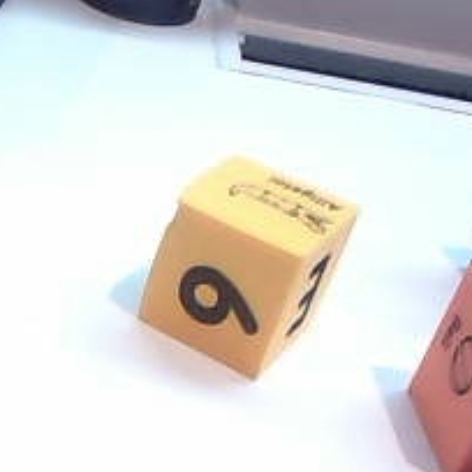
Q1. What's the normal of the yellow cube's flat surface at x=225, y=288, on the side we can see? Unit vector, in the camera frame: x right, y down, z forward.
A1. [-0.44, 0.32, -0.84]

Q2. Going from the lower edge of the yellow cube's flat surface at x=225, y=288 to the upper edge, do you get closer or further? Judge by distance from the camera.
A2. Closer

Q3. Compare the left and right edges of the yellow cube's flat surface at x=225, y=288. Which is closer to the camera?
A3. The right edge

